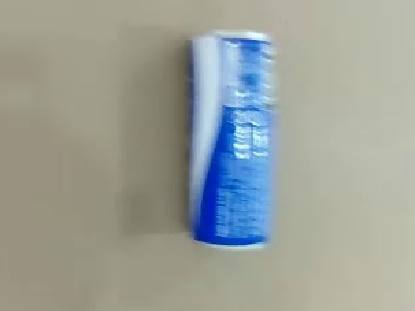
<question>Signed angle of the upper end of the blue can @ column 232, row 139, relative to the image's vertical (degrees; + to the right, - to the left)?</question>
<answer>2</answer>
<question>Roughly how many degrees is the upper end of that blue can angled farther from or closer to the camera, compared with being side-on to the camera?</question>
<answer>closer by 6 degrees</answer>
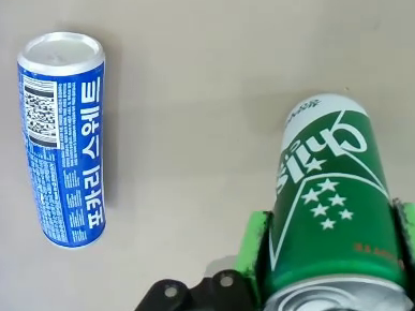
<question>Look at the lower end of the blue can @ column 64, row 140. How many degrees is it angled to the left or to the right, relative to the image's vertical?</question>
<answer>right by 4 degrees</answer>
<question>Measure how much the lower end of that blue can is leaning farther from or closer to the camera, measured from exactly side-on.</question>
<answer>farther by 37 degrees</answer>
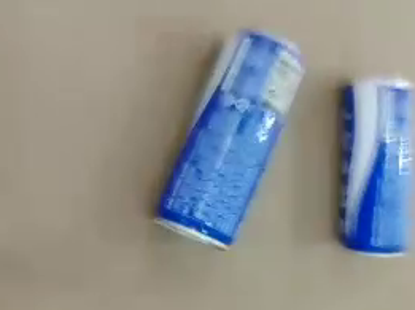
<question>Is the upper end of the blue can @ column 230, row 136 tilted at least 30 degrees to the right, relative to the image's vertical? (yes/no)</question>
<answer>no</answer>
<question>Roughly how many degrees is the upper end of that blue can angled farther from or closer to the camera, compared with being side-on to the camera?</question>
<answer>farther by 14 degrees</answer>
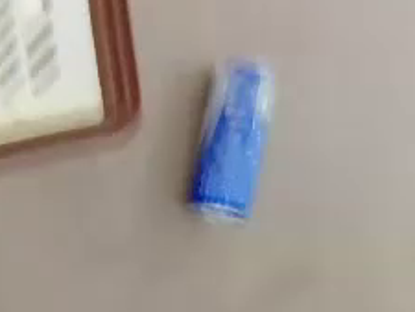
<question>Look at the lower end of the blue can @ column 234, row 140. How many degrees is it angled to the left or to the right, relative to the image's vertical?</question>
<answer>left by 10 degrees</answer>
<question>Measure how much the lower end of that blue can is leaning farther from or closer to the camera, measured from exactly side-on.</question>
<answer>closer by 14 degrees</answer>
